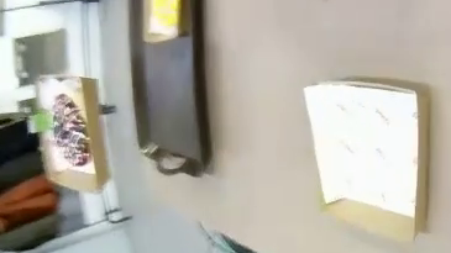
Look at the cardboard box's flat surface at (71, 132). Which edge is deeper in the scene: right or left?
The left edge.
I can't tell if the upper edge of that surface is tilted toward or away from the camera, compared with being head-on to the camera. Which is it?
Toward the camera.
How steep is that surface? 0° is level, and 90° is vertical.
19°.
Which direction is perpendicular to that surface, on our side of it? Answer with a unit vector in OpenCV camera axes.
[-0.63, 0.17, -0.76]
